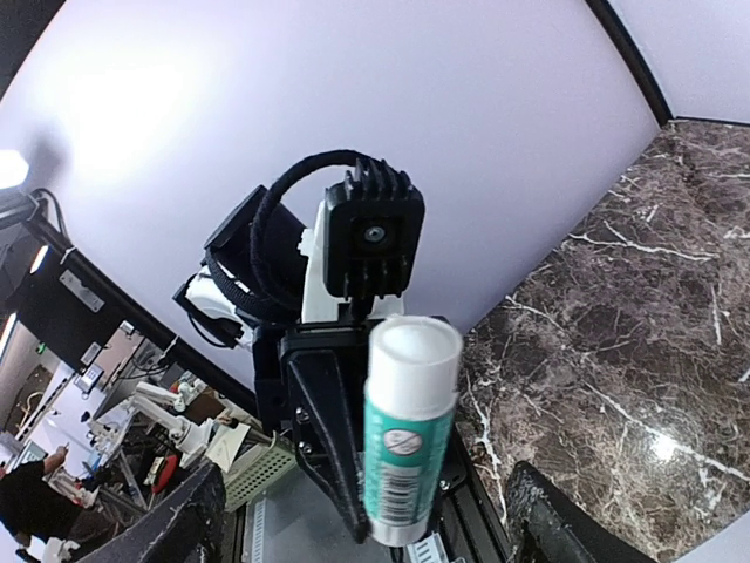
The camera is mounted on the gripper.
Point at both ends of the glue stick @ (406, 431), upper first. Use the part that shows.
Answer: (414, 316) and (395, 546)
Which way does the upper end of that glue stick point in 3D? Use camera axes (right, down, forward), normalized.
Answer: [0.01, -0.93, -0.37]
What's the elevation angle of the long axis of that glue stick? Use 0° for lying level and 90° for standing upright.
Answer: 46°
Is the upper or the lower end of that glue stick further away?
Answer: the lower end
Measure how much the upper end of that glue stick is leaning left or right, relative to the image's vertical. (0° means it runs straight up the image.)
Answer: 5° right
